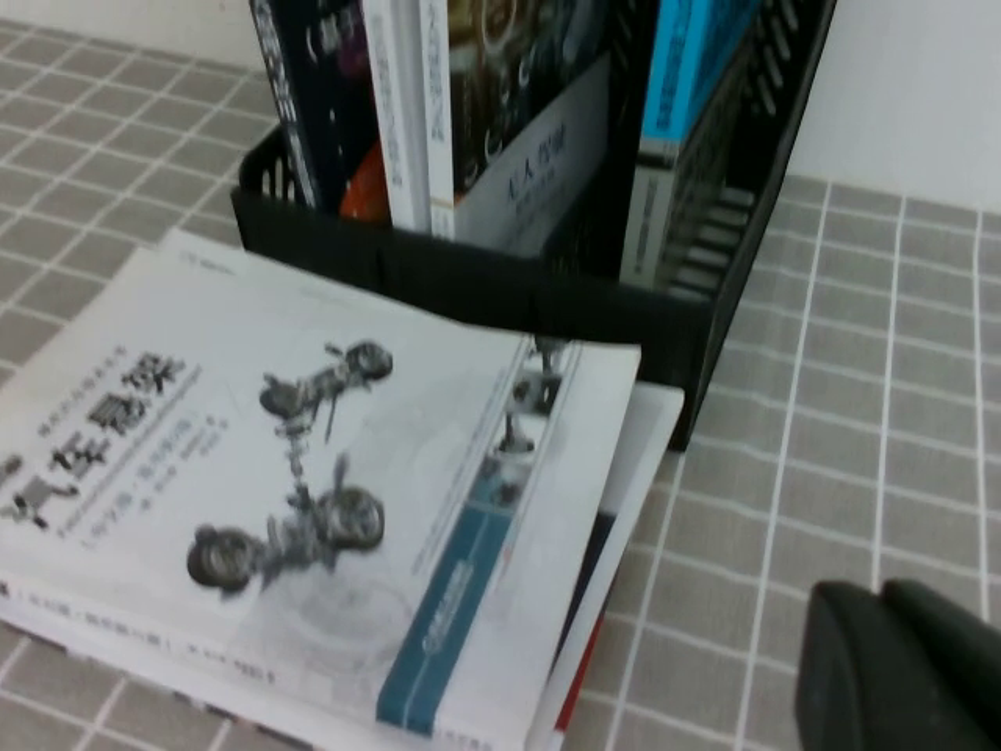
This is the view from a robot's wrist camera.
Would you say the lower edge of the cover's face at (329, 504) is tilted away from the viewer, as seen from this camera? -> No
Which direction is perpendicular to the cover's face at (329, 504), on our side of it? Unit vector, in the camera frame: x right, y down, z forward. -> (0.04, -0.70, -0.71)
